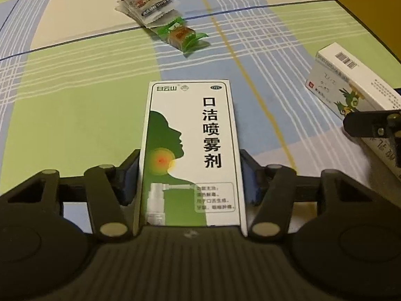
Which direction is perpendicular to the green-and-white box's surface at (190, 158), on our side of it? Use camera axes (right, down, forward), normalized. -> x=0.01, y=-0.48, z=-0.87
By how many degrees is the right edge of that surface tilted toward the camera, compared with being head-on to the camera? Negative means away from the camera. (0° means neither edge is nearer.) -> 1
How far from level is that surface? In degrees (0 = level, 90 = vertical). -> 2 degrees.
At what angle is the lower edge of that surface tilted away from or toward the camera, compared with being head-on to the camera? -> 27 degrees toward.
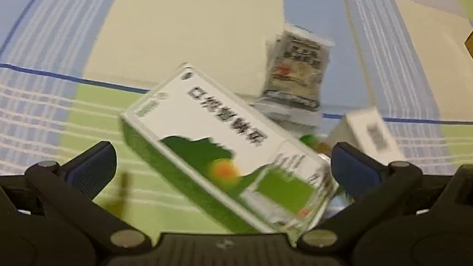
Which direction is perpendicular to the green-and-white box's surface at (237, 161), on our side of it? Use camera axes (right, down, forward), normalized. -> x=0.22, y=-0.47, z=-0.86
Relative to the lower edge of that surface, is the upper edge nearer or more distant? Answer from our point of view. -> More distant.
